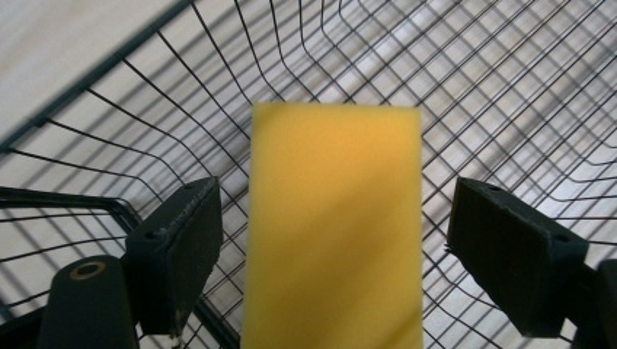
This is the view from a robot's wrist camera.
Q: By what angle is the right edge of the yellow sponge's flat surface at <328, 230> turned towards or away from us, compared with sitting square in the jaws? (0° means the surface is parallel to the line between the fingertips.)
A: 1° away from us
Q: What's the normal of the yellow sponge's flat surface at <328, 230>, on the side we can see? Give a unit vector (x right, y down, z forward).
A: x=0.02, y=-0.16, z=-0.99
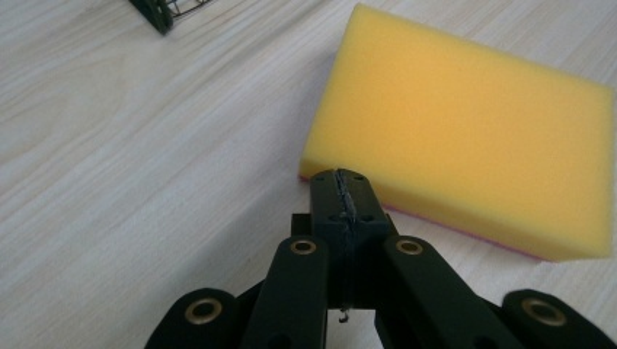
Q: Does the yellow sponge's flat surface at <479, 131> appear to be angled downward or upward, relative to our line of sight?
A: upward
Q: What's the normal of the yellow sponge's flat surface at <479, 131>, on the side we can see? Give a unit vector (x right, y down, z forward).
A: x=0.06, y=-0.26, z=-0.96
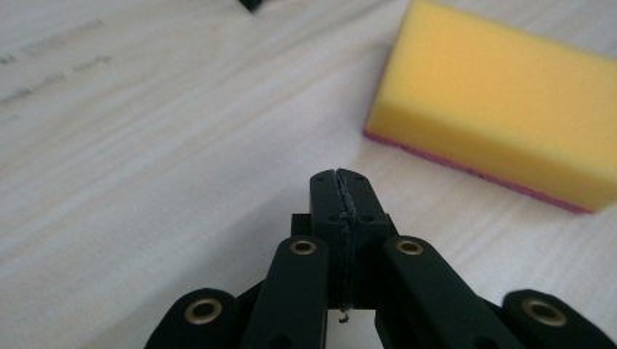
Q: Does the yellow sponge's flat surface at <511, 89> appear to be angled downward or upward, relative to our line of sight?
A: upward
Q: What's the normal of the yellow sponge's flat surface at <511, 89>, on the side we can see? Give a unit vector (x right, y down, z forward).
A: x=0.07, y=-0.40, z=-0.92
